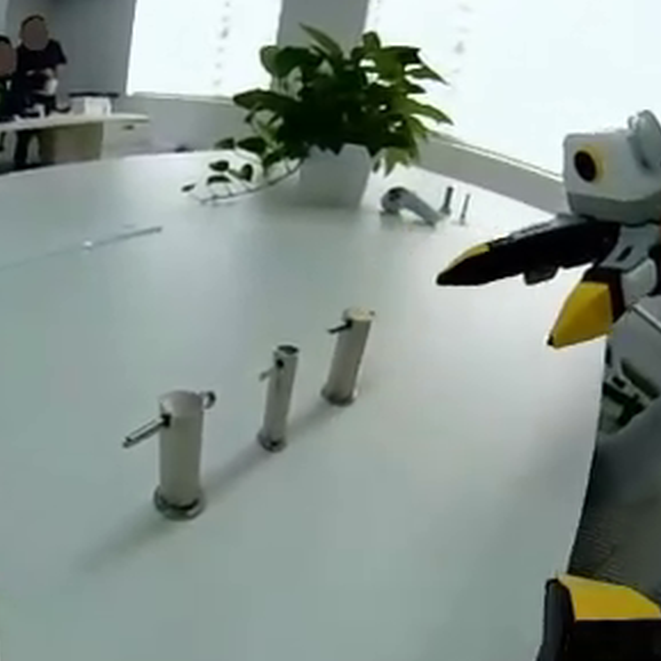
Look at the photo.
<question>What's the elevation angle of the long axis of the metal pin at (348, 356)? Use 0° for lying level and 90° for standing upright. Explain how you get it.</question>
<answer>Ends: lower (336, 404); upper (359, 307)
Axis, upper to lower (right, down, forward): [-0.19, 0.89, 0.41]
Up: [0.19, -0.88, -0.44]
Result: 88 deg</answer>
